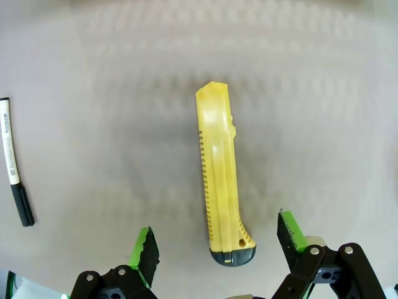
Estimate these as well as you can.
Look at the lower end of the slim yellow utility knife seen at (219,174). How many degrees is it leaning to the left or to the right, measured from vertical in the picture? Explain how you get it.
Ends: lower (227,266); upper (209,82)
Result: right by 6 degrees
